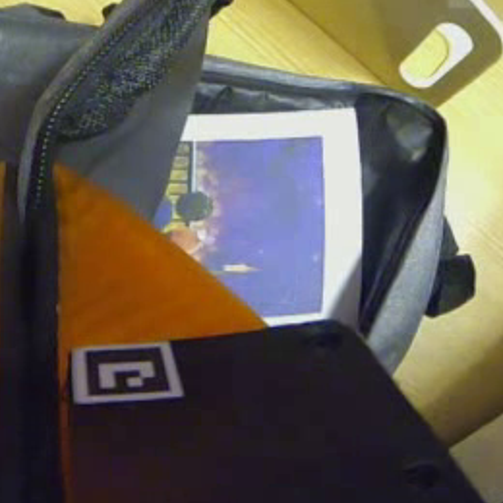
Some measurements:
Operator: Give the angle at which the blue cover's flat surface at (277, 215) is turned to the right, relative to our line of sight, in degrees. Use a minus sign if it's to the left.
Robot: 16
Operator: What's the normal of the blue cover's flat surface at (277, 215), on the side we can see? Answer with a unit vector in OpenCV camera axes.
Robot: (0.23, 0.02, -0.97)
